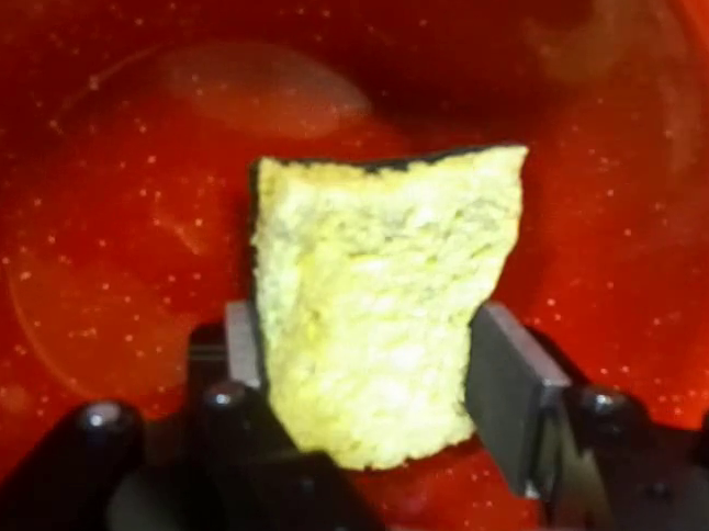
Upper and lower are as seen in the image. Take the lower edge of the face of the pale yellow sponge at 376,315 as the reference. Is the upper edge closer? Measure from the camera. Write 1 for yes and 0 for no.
1
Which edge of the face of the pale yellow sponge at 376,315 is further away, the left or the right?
the right edge
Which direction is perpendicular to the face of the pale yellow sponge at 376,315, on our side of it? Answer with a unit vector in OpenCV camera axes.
[0.27, 0.26, -0.93]
